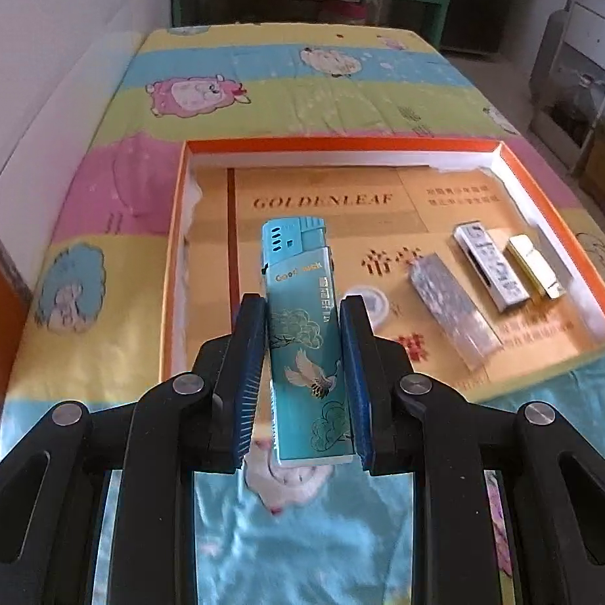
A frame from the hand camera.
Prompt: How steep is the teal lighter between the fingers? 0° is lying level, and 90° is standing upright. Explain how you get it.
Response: Ends: lower column 315, row 465; upper column 291, row 217
Axis, upper to lower (right, down, forward): (0.09, 0.96, -0.28)
Up: (0.08, -0.56, -0.83)
Result: 17°.

